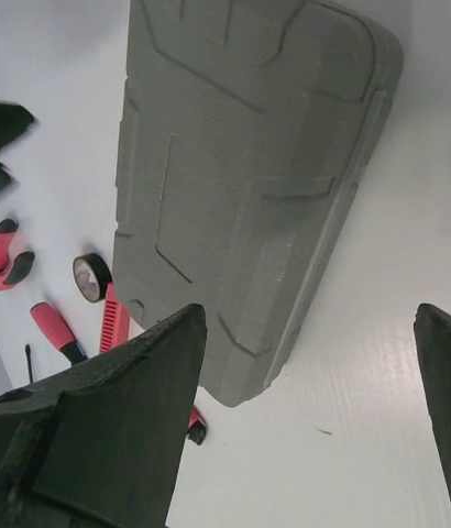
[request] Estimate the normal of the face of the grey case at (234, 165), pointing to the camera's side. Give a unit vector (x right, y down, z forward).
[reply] x=-0.71, y=0.29, z=-0.64
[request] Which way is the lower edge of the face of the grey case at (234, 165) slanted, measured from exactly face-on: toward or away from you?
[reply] Away from me
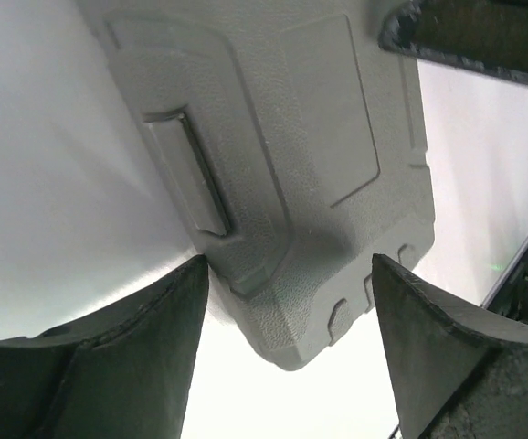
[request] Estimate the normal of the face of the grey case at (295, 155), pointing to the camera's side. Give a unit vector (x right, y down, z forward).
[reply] x=0.55, y=0.20, z=-0.81
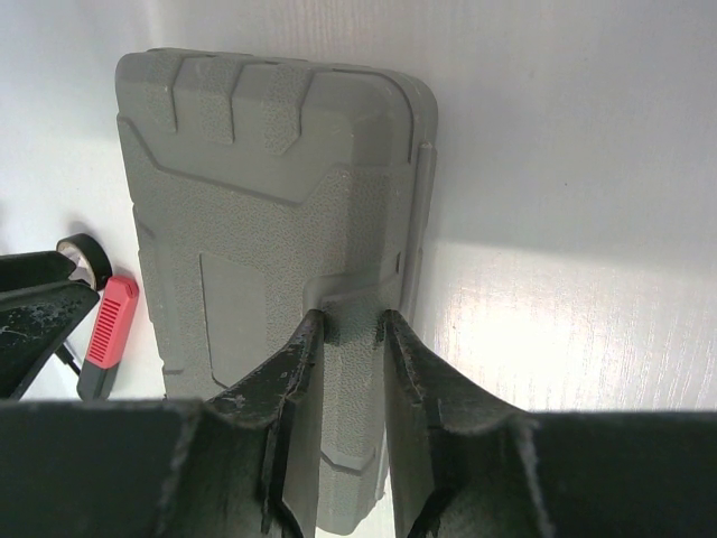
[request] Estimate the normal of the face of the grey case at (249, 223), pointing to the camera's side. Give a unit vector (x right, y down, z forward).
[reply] x=-0.48, y=0.37, z=-0.79
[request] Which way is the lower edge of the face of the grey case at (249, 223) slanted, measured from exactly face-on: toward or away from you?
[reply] Away from me
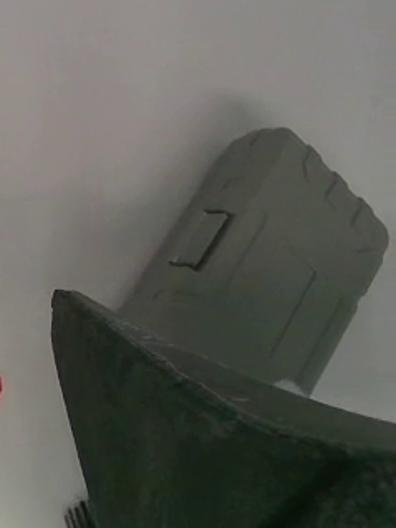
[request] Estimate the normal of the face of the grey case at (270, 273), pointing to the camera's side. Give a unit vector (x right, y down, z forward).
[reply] x=0.68, y=-0.04, z=-0.73
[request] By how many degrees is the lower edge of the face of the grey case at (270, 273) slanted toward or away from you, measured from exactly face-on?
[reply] Toward me by 2 degrees
